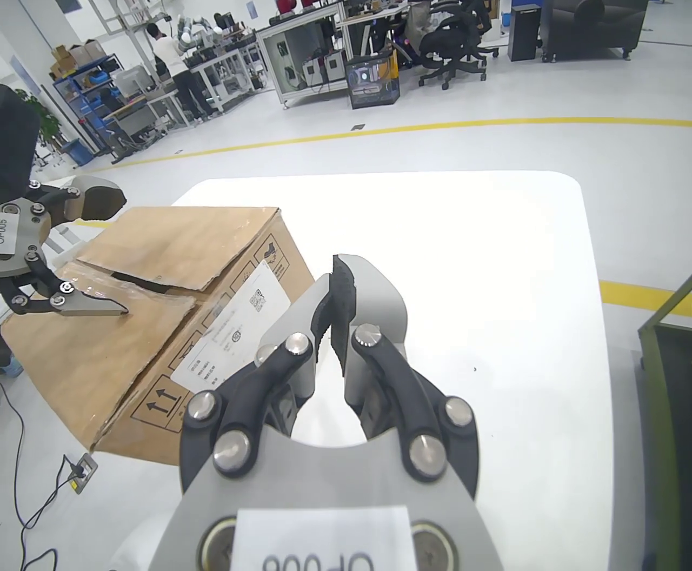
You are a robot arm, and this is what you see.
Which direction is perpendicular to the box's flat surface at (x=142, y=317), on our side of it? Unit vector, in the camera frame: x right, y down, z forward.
x=-0.24, y=-0.60, z=-0.76
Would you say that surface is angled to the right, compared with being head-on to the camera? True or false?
False.
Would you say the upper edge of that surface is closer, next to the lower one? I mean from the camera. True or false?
False.
